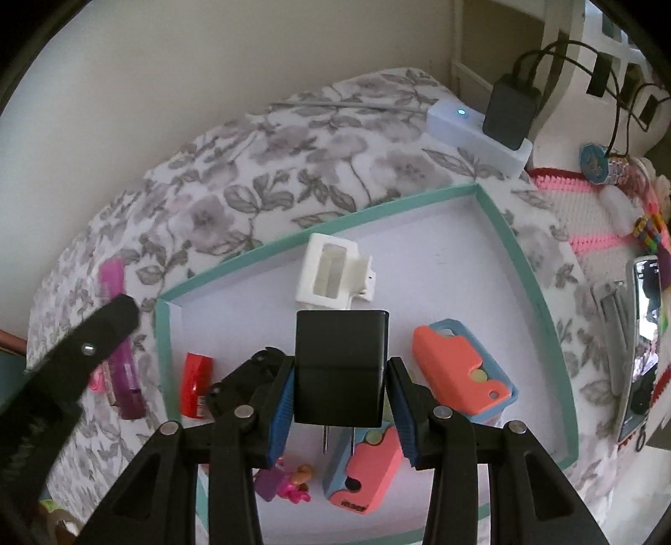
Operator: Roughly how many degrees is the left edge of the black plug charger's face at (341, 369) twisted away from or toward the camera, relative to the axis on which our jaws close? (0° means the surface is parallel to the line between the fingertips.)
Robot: 9° away
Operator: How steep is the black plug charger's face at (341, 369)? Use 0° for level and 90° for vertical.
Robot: 2°
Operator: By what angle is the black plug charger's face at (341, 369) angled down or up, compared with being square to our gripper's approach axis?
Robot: 30° up
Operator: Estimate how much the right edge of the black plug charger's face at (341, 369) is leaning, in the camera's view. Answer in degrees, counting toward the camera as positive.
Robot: 9
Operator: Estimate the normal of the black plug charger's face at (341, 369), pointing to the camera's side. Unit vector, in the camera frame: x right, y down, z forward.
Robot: (-0.17, -0.35, -0.92)
